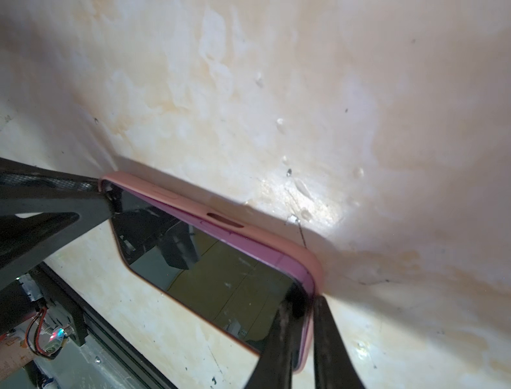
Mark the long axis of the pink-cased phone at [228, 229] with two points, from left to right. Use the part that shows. [106, 171] and [326, 276]
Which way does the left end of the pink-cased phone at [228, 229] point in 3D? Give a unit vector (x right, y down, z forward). (-0.82, -0.32, 0.47)
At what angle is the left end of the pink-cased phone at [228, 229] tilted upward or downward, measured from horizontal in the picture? Upward by 26 degrees
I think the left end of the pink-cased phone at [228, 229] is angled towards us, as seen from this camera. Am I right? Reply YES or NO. NO
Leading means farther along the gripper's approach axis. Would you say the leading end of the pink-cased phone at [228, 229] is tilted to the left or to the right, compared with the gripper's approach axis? To the left
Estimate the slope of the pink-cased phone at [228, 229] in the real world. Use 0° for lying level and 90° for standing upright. 0 degrees
